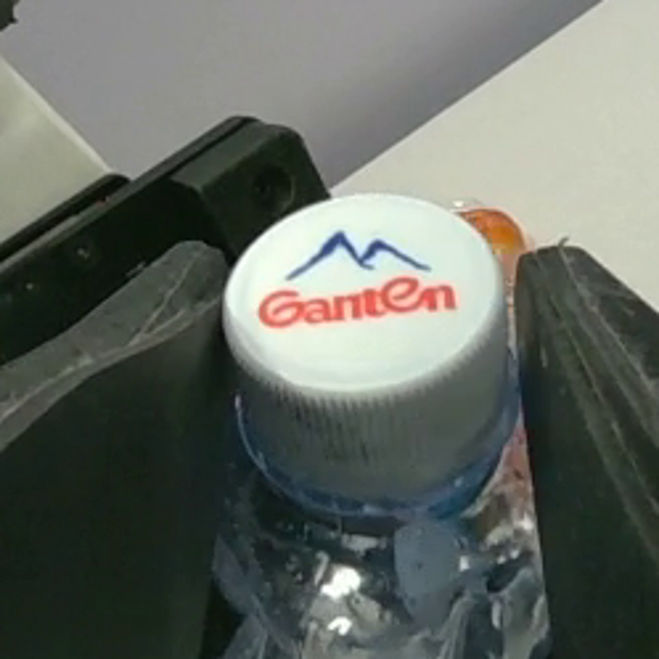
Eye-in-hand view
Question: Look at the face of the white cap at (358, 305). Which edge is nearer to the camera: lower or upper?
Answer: The lower edge

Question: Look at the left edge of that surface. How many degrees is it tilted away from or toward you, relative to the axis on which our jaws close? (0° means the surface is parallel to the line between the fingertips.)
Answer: Away from me by 8 degrees

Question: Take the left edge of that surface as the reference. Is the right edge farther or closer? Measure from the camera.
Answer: Closer

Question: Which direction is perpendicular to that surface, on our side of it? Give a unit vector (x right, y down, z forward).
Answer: [-0.17, -0.57, -0.81]

